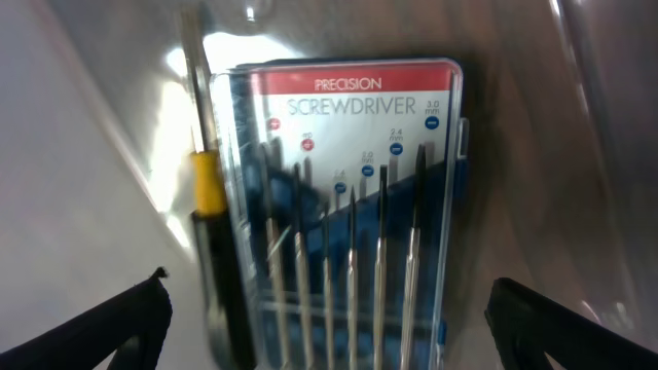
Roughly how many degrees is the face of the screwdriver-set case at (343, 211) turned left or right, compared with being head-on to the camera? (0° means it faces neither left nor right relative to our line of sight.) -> Left by 10 deg
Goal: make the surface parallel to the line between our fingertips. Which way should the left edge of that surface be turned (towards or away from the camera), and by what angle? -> Turn it towards the camera by 12 deg
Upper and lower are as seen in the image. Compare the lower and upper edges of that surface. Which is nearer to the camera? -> The upper edge
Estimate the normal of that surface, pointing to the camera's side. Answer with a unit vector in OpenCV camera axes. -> (-0.20, 0.32, -0.93)
